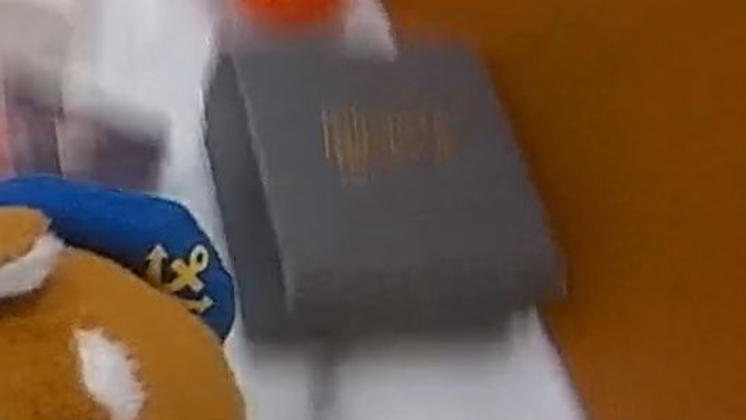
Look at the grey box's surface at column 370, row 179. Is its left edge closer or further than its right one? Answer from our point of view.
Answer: closer
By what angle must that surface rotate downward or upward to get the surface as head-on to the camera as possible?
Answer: turn it 37 deg down
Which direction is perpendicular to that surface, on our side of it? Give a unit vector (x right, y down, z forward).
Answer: [0.33, -0.55, -0.77]
